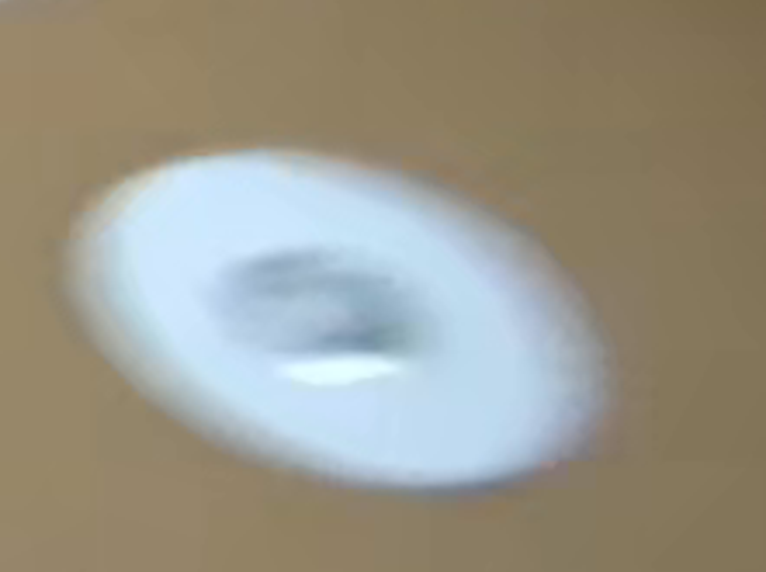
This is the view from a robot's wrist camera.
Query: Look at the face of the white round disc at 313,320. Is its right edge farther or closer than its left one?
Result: farther
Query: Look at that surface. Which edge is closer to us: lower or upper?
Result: the lower edge
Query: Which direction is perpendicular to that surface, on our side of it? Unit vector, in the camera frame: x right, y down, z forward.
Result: x=0.33, y=-0.58, z=-0.75
